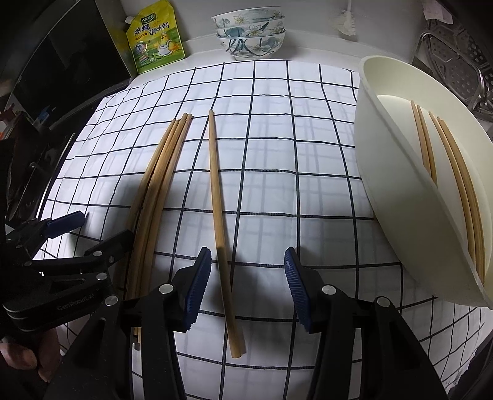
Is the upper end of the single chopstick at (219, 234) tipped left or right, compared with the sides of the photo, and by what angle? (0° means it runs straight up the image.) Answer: 6° left
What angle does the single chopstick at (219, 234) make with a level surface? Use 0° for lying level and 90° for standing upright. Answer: 0°
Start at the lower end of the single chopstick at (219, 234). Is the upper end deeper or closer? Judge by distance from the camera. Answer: deeper
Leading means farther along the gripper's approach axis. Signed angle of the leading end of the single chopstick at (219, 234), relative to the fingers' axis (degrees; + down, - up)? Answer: -52
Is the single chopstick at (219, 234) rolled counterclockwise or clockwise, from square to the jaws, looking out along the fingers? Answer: counterclockwise
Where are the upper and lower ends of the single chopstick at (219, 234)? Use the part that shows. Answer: (211, 109) and (237, 358)
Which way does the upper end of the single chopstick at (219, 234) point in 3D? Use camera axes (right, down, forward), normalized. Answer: (-0.14, -0.89, 0.44)
